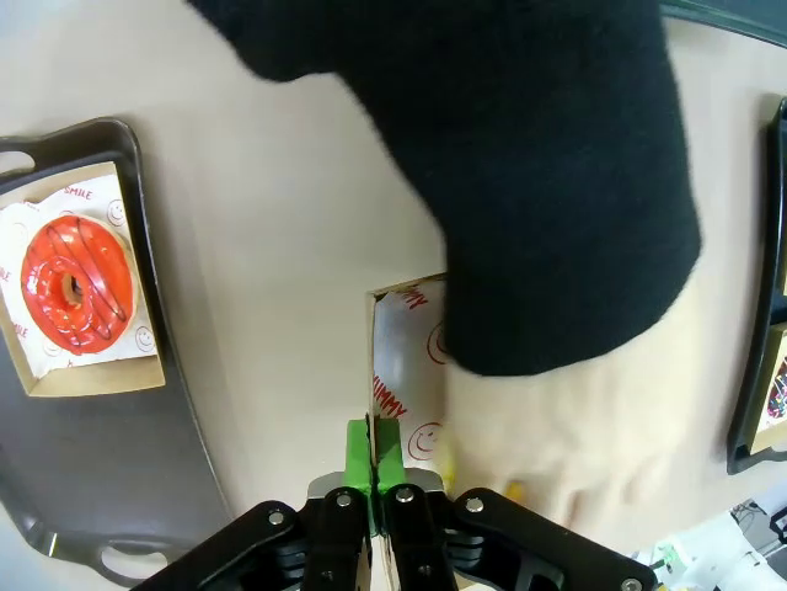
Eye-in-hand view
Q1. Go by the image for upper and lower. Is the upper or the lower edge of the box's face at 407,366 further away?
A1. lower

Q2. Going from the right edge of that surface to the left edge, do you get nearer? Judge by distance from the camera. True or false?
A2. true

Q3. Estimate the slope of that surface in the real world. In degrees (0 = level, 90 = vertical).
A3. 29 degrees

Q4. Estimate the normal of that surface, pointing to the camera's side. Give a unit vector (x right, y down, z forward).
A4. (0.57, 0.19, -0.80)

